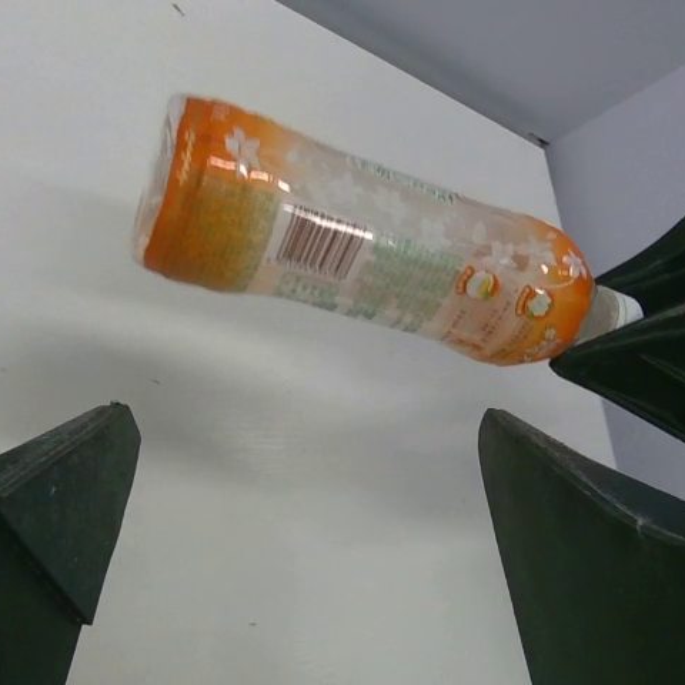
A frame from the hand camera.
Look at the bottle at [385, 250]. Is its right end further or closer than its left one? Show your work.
Ends: right [628, 334]; left [148, 169]
Axis, left to right (right, down, forward): (0.90, 0.25, 0.35)
Result: Further.
